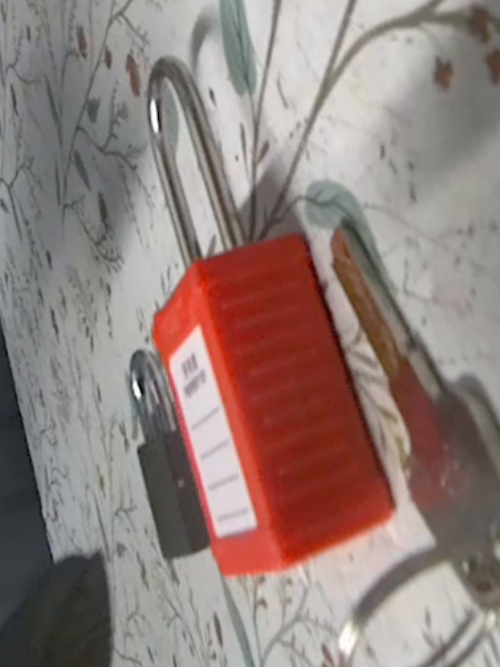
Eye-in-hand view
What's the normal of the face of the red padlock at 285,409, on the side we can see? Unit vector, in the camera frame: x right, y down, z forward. [0.15, -0.21, -0.97]
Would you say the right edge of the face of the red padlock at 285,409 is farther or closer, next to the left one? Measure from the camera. Farther
